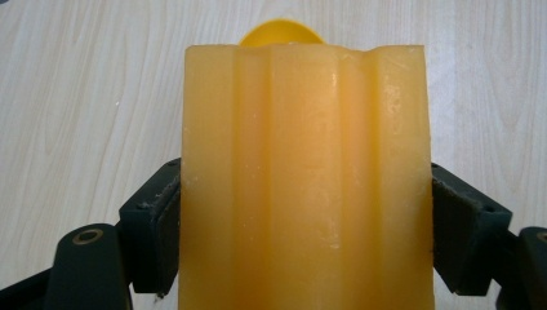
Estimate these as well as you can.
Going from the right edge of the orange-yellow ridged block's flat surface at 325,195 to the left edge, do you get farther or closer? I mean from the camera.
Closer.
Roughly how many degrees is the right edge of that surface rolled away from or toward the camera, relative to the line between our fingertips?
5° away.
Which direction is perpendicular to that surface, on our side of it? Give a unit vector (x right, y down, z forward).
[0.09, -0.05, -0.99]
